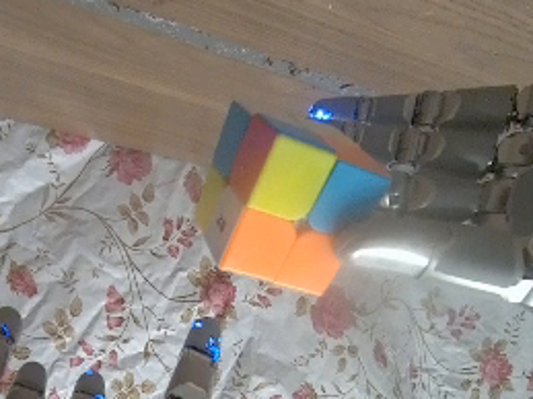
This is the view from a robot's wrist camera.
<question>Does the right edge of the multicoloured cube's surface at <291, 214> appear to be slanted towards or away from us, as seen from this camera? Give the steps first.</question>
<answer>Normal (right, down, forward): [0.23, 0.36, -0.90]
Result: away</answer>
